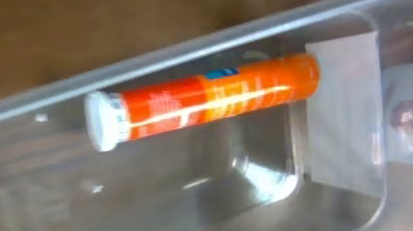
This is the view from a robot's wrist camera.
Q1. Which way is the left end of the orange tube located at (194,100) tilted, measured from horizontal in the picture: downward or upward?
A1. Down.

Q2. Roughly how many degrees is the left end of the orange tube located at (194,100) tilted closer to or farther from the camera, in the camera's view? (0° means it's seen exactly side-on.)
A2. Closer by 29°.

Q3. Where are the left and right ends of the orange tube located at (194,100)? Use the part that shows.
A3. (87,124) and (319,73)

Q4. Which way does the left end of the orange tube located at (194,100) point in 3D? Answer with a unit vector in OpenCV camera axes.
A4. [-0.86, 0.17, -0.48]

